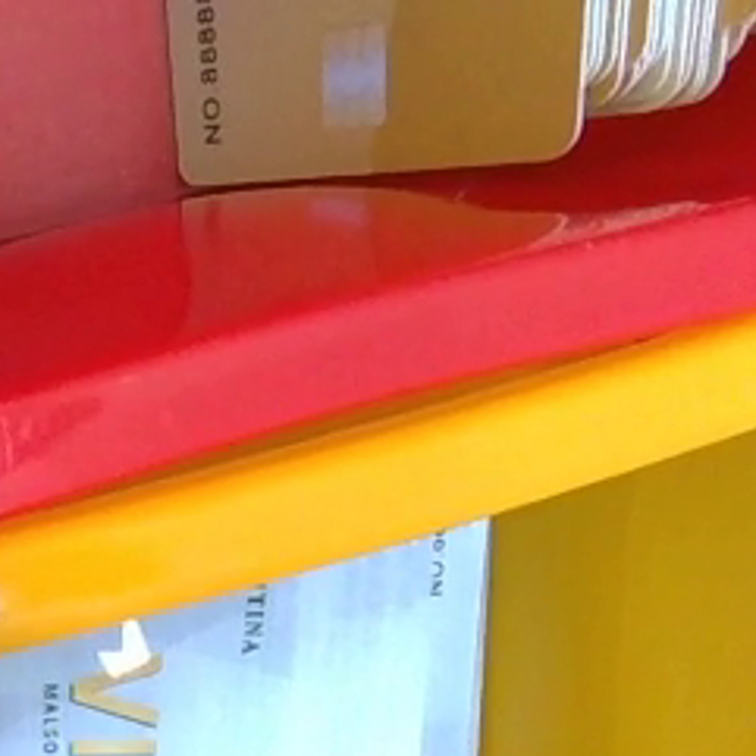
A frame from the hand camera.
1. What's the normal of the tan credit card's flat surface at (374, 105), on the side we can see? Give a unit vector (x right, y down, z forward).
x=-0.55, y=0.27, z=-0.79
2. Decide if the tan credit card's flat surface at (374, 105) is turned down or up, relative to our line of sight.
down
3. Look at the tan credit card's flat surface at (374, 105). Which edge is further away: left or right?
left
